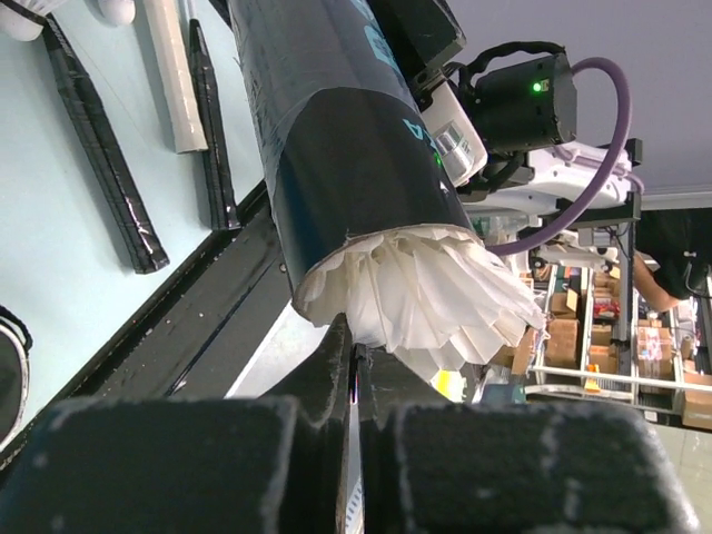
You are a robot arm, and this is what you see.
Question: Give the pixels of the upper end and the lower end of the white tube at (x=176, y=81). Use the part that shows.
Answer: (x=160, y=0) and (x=191, y=151)

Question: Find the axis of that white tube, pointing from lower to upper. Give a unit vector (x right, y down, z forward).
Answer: [-0.11, -0.95, -0.28]

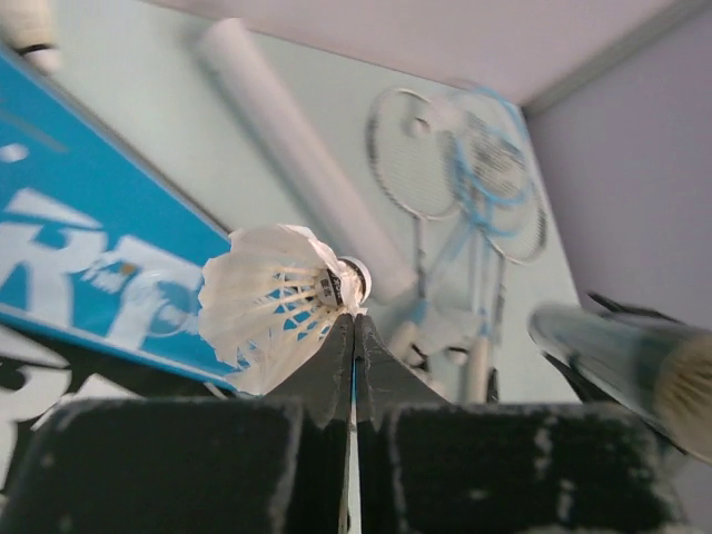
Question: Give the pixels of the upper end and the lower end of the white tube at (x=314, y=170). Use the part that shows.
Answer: (x=210, y=27) and (x=402, y=293)

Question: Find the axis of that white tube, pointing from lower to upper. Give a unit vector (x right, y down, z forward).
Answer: [-0.59, -0.80, -0.10]

